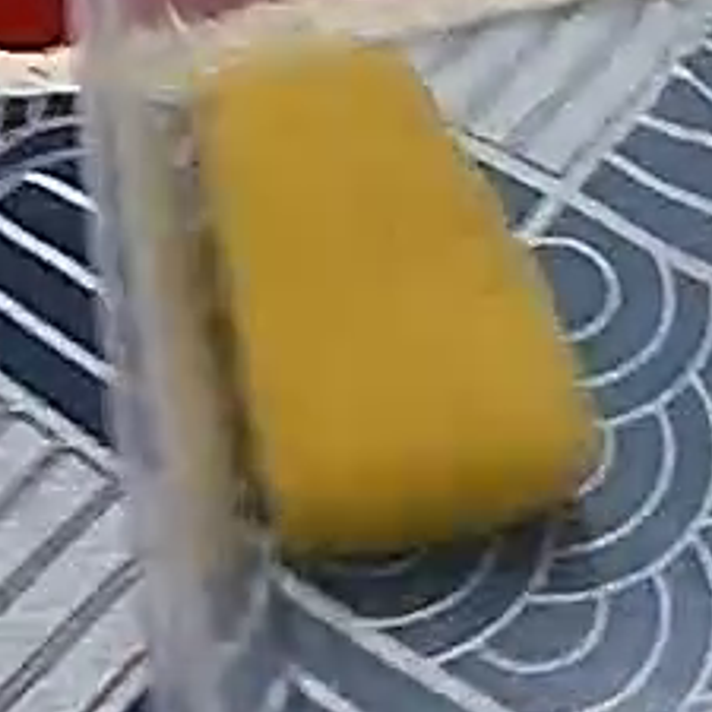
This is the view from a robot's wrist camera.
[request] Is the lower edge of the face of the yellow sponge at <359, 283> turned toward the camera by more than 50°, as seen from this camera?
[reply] No.
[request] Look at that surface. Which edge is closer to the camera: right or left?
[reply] The right edge.
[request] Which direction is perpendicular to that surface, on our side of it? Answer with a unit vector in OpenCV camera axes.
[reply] x=-0.14, y=-0.50, z=-0.86
